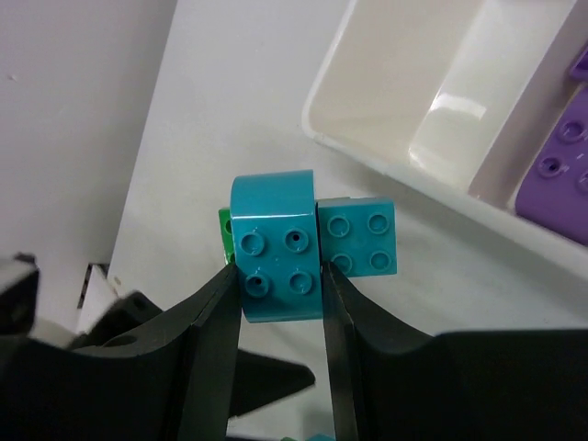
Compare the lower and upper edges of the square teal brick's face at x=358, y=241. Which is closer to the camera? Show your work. Normal (right, down, forward): [0.00, 0.14, -0.99]
Result: Upper
